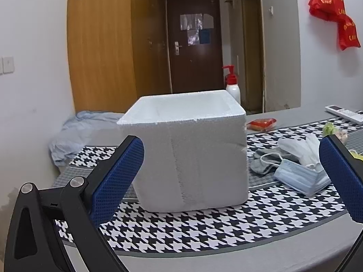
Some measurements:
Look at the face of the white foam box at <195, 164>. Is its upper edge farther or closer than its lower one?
closer

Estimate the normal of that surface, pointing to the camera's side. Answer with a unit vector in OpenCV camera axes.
(0.00, 0.39, -0.92)

